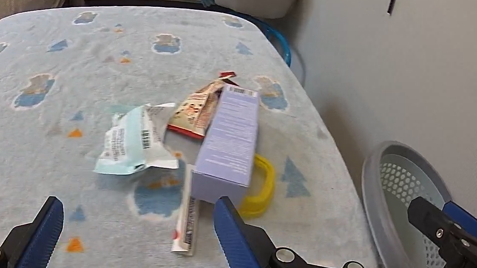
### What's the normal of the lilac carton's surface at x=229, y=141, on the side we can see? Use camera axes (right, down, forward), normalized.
[0.21, -0.77, -0.60]

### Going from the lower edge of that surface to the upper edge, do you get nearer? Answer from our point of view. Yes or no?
no

